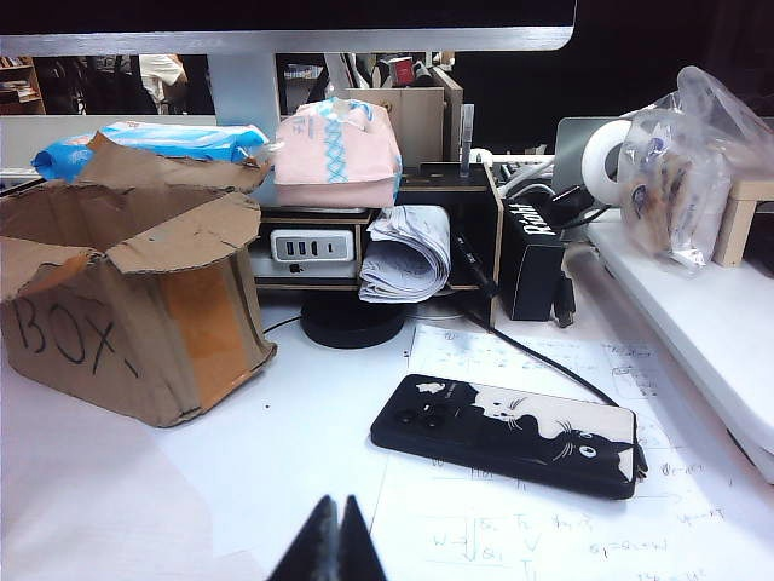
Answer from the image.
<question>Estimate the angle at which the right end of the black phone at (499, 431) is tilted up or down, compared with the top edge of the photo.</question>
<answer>Down by 13 deg.</answer>
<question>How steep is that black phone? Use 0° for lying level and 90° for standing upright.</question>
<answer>3 deg.</answer>
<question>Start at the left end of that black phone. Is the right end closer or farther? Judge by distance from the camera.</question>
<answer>Closer.</answer>
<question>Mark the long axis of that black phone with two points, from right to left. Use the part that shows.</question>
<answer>(637, 463) and (376, 402)</answer>
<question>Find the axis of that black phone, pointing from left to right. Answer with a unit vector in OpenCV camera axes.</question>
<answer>x=0.90, y=0.12, z=-0.42</answer>
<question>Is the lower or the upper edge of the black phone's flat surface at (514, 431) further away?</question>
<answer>Upper.</answer>
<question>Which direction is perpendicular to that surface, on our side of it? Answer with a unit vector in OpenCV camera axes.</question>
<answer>x=-0.07, y=-0.91, z=-0.40</answer>
